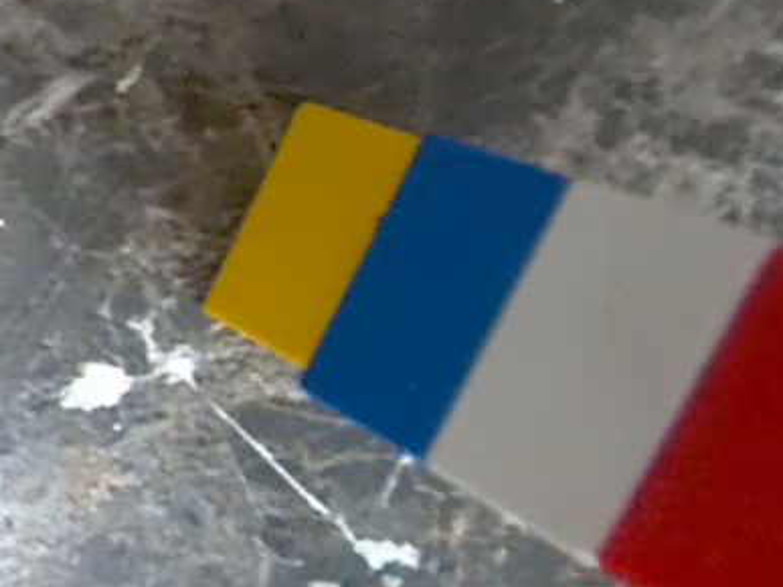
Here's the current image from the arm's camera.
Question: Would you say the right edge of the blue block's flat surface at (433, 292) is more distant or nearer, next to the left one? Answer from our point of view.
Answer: nearer

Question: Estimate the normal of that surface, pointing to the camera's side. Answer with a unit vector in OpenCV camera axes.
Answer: [-0.64, -0.31, -0.70]

